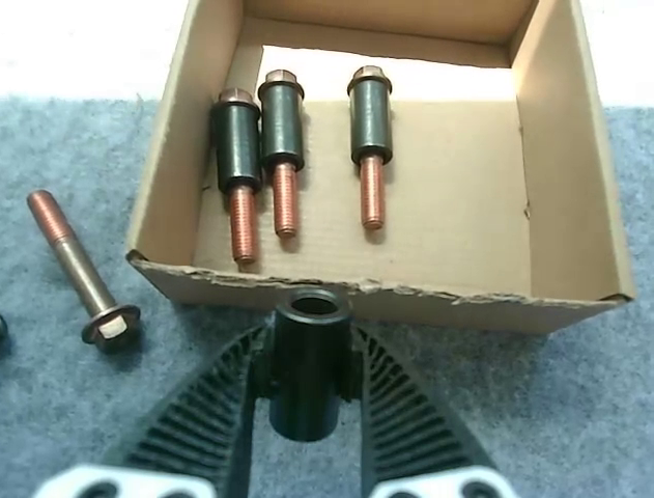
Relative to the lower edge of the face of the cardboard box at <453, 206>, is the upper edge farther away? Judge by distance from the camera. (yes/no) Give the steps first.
Normal (right, down, forward): (0.07, -0.37, -0.93)
Result: Yes
